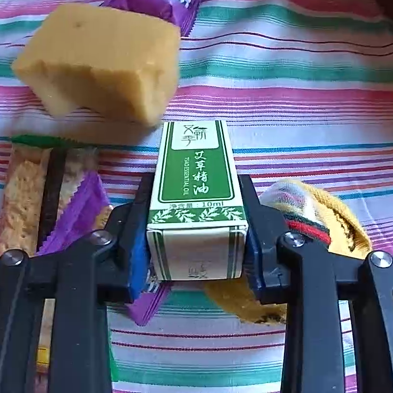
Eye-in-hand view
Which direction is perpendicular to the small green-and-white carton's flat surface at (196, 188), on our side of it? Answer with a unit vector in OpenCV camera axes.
(-0.03, -0.72, -0.69)

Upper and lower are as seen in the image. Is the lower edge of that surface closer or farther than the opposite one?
Closer.

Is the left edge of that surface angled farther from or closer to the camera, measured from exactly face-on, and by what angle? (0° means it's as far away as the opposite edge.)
Farther by 2°.

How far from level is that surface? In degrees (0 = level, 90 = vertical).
37°.

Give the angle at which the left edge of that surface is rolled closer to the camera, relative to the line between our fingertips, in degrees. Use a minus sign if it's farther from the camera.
-2

